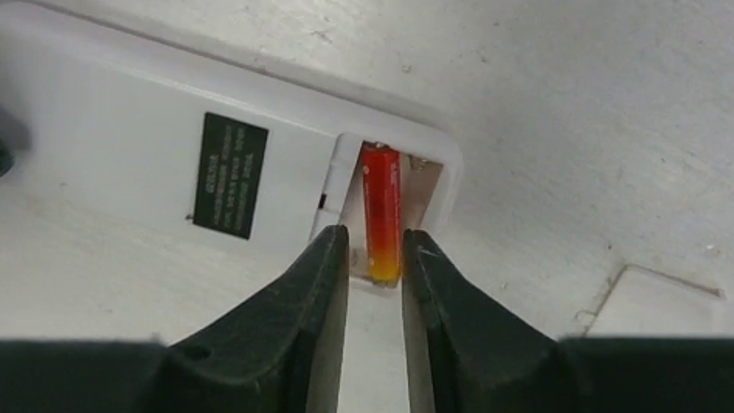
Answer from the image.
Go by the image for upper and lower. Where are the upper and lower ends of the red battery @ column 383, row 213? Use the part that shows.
column 379, row 142 and column 387, row 285
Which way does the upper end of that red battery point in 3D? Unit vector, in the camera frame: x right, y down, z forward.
(-0.06, -0.85, -0.53)
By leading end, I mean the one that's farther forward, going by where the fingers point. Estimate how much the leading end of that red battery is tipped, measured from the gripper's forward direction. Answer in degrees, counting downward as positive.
-68
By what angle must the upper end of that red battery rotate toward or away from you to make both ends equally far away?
Turn it away from me by 33°.
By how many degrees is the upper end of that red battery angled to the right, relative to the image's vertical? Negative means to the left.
-3
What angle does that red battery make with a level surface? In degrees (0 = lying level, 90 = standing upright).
1°.
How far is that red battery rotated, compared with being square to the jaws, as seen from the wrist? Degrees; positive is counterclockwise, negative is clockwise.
3
